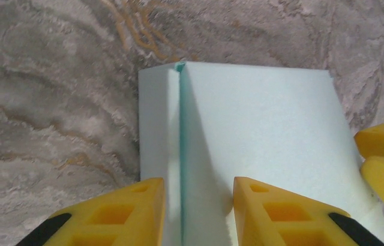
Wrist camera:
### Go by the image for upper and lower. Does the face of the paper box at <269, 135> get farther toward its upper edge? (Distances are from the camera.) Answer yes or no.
yes

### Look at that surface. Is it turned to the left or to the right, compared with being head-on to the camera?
to the right

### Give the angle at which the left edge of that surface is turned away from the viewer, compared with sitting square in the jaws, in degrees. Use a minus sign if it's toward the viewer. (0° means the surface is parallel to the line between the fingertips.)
-34

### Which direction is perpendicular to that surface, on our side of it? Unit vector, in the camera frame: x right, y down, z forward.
x=0.53, y=-0.22, z=-0.82

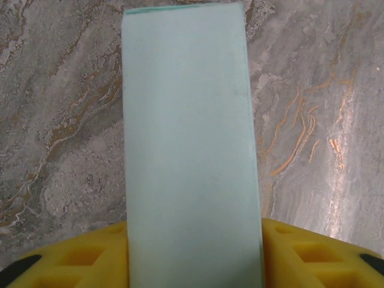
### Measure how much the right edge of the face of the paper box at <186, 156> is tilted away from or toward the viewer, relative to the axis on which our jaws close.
toward the viewer by 2°

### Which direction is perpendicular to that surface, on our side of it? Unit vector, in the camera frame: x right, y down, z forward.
x=-0.07, y=-0.07, z=-1.00

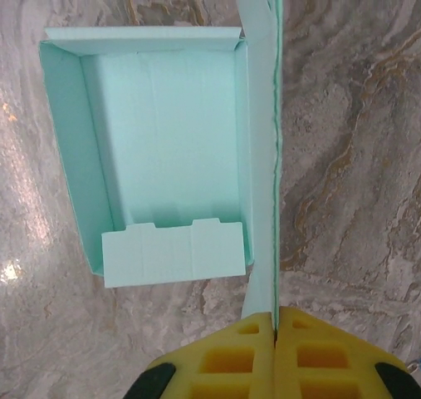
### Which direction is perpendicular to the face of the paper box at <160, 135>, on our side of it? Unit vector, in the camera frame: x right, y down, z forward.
x=0.04, y=0.32, z=-0.95

